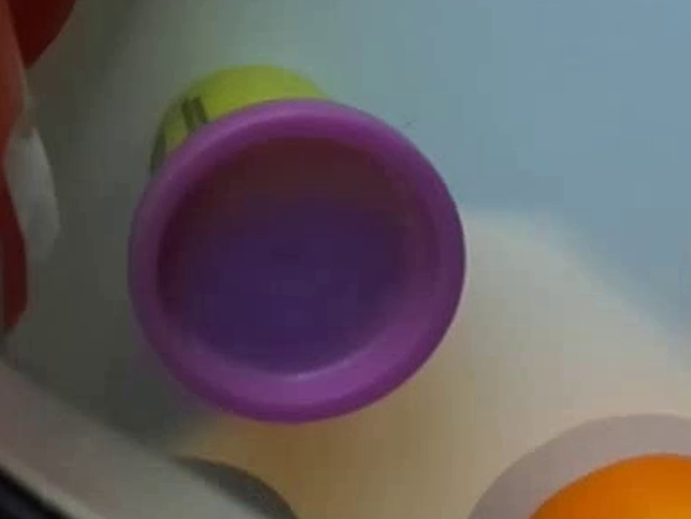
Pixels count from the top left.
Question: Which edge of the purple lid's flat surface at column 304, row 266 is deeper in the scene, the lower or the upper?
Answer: Lower

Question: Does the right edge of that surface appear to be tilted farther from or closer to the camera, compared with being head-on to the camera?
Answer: Farther

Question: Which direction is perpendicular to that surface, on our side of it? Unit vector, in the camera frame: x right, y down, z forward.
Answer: (0.17, 0.33, -0.93)

